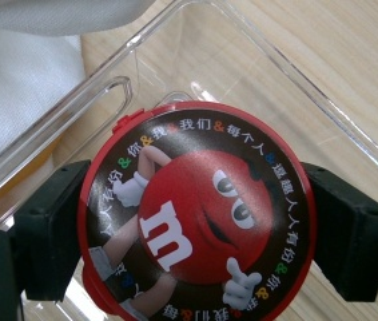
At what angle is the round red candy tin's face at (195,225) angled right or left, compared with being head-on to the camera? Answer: 6 degrees right
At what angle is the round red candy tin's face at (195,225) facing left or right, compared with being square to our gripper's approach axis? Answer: 1 degree left
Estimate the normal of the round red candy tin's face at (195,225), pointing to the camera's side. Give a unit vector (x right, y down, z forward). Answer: (0.08, -0.08, -0.99)
